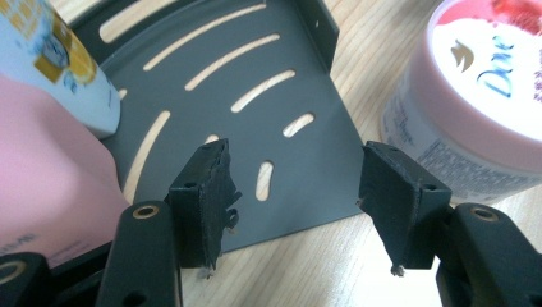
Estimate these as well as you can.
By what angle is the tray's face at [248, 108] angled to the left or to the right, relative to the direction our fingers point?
1 deg left.
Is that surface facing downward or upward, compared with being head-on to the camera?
Up.
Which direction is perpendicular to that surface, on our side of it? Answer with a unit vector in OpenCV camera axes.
[-0.02, -0.45, -0.89]
